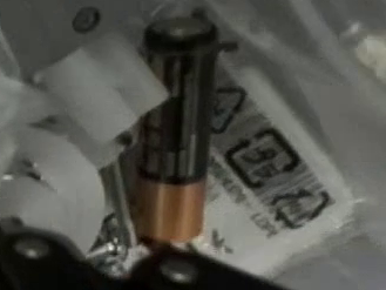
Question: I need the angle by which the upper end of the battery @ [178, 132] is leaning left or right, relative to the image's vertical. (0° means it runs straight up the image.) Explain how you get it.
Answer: Ends: upper [192, 16]; lower [164, 246]
Result: right by 7 degrees

